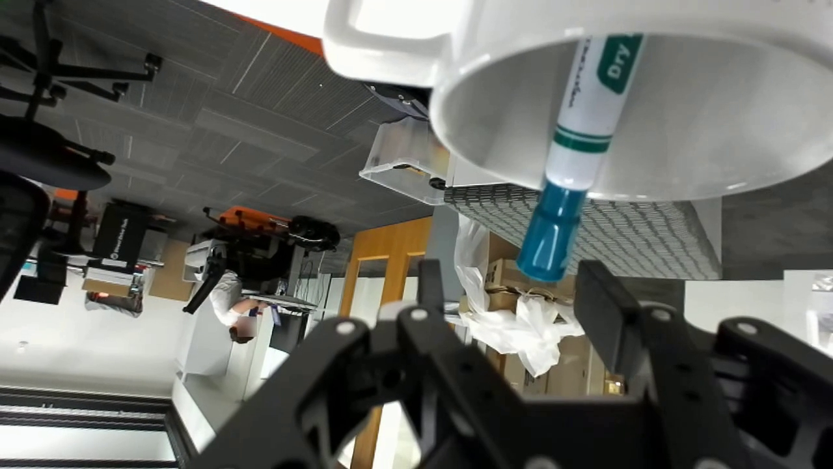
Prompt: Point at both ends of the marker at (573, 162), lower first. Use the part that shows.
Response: (538, 279) and (612, 29)

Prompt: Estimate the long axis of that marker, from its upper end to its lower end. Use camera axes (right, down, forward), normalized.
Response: [-0.10, 0.84, 0.53]

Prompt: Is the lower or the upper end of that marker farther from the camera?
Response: The lower end

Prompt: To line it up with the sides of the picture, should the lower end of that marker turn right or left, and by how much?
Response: Turn it 17° right

